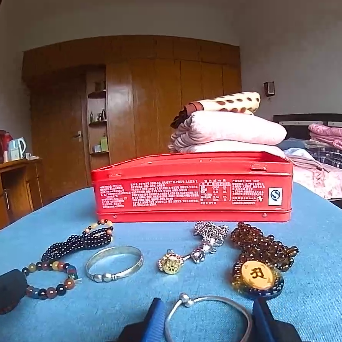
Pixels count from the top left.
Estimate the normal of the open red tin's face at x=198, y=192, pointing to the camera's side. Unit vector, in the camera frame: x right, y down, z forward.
x=-0.25, y=0.13, z=-0.96

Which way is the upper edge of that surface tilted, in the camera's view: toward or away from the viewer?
Toward.

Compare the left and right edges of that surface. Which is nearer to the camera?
The right edge.

